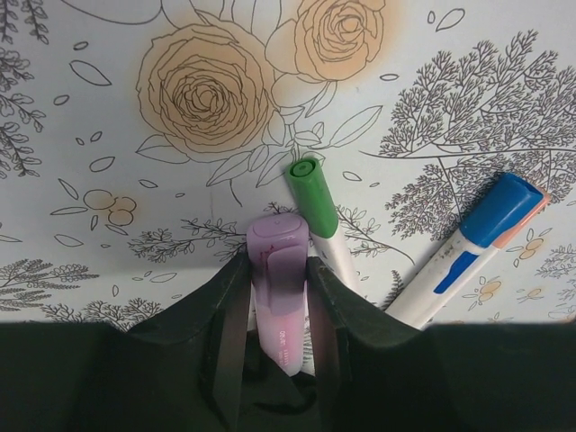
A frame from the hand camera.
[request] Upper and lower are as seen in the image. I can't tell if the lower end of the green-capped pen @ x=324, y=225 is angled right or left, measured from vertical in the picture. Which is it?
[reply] right
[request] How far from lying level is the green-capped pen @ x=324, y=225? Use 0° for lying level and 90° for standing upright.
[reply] 1 deg
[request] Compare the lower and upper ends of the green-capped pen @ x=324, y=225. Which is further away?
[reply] lower
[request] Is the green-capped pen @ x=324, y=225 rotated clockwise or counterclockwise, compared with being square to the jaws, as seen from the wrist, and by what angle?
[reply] 20 deg counterclockwise
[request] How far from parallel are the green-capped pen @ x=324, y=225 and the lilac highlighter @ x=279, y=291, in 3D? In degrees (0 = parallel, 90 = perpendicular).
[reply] 19 deg
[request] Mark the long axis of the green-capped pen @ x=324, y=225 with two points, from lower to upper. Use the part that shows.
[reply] x=351, y=292 and x=297, y=161
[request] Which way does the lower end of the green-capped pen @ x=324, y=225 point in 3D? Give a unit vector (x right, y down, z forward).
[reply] x=0.33, y=0.67, z=0.66
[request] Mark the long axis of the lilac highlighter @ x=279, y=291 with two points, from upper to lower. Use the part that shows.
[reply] x=275, y=213 and x=283, y=375
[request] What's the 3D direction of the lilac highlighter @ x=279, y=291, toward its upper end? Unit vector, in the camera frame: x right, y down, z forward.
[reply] x=-0.02, y=-0.77, z=-0.63
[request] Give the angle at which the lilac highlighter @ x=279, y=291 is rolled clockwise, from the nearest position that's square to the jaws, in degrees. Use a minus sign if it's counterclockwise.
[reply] -2
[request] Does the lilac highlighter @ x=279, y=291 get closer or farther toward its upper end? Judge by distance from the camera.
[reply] closer
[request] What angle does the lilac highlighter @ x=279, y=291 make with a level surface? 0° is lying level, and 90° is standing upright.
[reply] 2 deg
